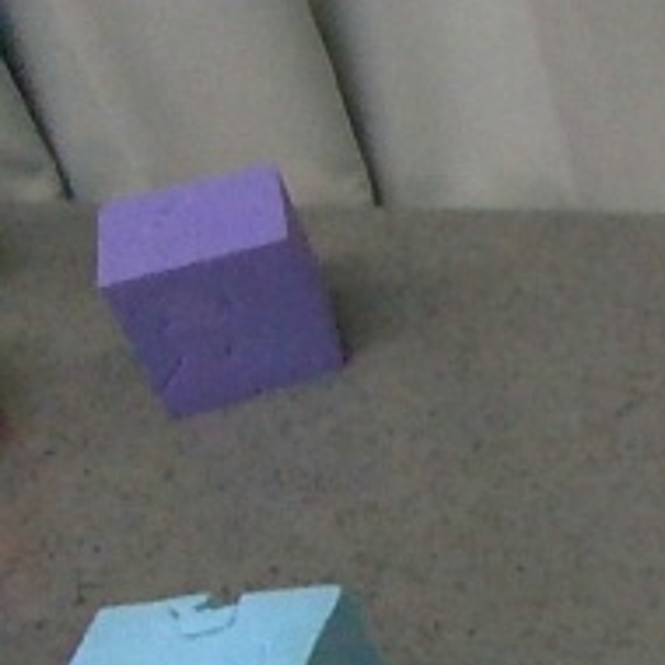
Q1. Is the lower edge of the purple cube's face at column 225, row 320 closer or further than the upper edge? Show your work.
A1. Normal (right, down, forward): x=0.14, y=0.55, z=-0.83
Result: Further

